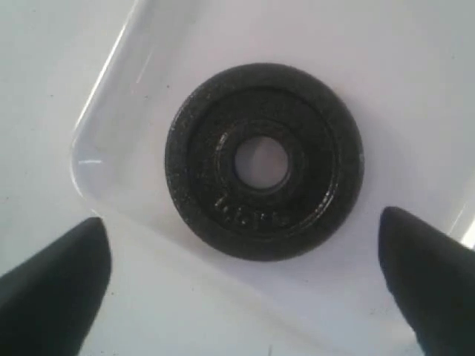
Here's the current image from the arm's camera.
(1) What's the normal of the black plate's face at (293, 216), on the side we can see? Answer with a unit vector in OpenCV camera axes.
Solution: (-0.03, 0.01, -1.00)
